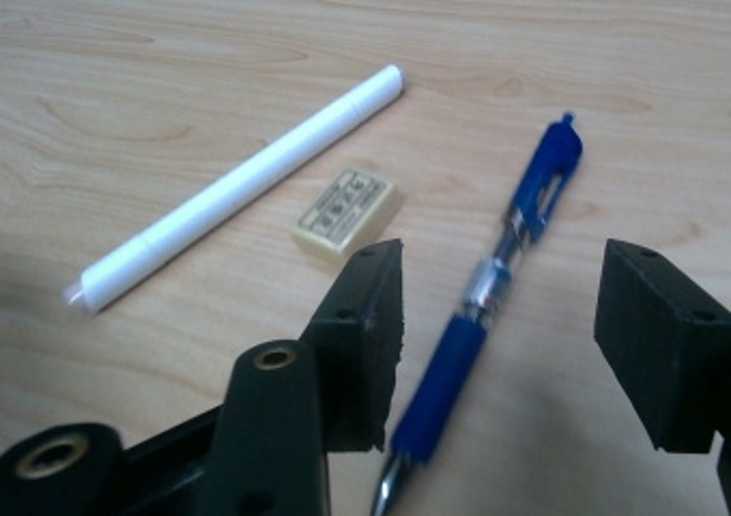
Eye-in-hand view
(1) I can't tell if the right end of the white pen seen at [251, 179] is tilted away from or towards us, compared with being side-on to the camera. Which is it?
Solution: Away.
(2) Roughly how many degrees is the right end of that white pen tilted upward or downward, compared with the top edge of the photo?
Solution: Up by 35 deg.
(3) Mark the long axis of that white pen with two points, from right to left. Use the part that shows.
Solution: [403, 73] and [70, 305]
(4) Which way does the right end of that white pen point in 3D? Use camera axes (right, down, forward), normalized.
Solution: x=0.74, y=-0.64, z=0.22
